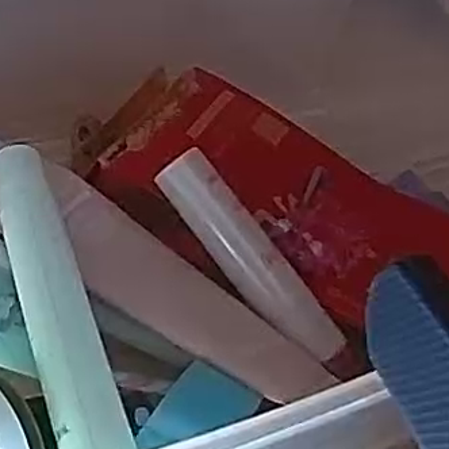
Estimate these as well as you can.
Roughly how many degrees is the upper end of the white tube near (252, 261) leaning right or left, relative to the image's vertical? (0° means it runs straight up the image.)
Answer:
left by 40 degrees
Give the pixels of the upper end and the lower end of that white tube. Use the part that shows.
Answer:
(170, 162) and (334, 359)
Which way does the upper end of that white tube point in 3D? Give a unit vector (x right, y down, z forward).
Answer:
(-0.64, -0.77, 0.02)
